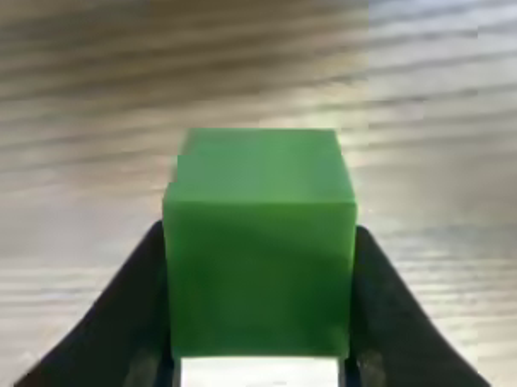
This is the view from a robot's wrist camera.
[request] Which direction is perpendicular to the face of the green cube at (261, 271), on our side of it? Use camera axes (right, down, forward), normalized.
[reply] (0.00, 0.40, -0.92)
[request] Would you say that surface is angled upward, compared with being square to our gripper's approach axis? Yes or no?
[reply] yes
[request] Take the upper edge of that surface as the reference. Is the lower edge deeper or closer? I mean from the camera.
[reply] deeper
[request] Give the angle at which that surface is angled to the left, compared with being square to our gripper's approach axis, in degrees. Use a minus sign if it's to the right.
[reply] -1
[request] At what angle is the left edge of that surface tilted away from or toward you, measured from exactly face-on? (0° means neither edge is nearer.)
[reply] toward by 1°
